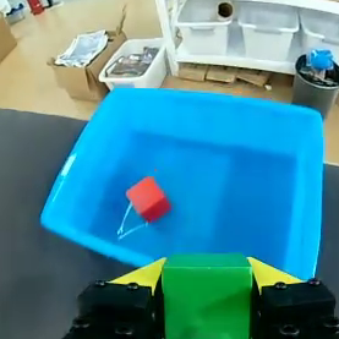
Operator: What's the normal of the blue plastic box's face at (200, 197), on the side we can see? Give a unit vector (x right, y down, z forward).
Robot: (-0.24, -0.49, -0.84)
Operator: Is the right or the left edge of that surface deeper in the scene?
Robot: Left
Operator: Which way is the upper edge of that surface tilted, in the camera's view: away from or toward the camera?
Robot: Away
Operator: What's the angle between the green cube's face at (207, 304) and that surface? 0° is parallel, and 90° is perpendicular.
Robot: 17 degrees
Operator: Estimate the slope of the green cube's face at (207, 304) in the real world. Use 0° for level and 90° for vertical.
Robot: 19 degrees
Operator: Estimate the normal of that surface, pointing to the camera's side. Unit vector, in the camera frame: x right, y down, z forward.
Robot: (-0.13, -0.24, -0.96)
